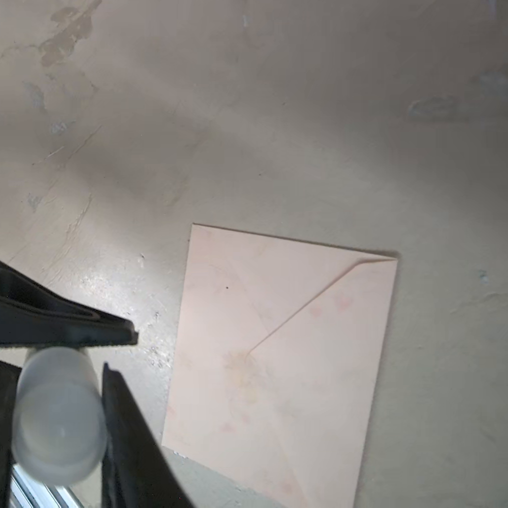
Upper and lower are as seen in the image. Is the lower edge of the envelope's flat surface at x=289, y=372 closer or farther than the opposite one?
farther
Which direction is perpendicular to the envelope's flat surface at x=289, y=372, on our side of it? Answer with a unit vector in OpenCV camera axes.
x=-0.04, y=0.11, z=-0.99
